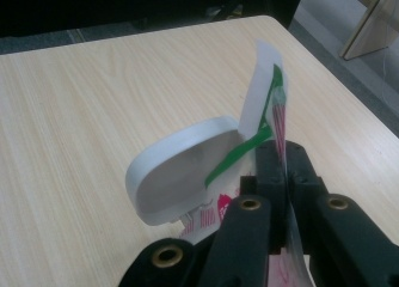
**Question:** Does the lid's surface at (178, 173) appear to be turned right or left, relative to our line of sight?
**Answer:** right

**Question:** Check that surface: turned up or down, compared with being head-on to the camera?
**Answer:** down

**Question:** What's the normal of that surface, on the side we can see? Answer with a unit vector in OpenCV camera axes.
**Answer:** (0.54, 0.70, -0.47)

